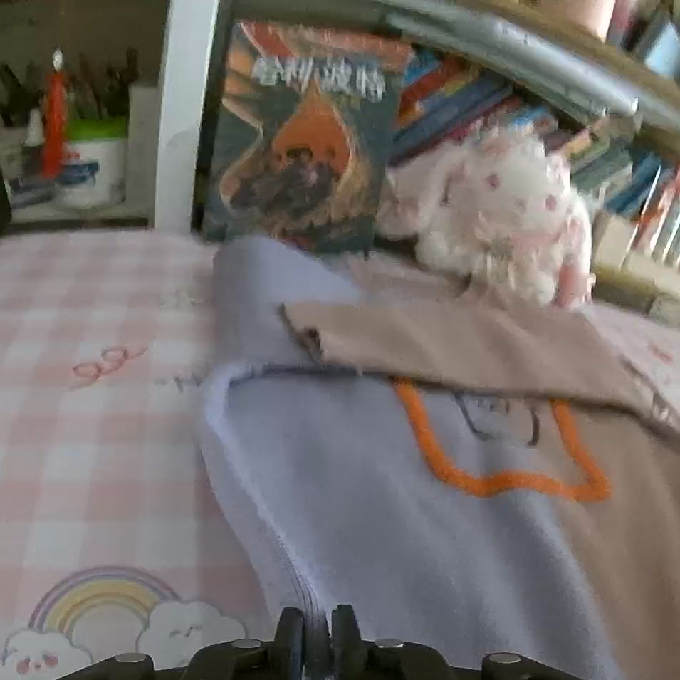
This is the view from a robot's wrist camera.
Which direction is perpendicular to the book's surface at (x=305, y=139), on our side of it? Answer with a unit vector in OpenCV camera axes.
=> x=-0.01, y=0.26, z=-0.97
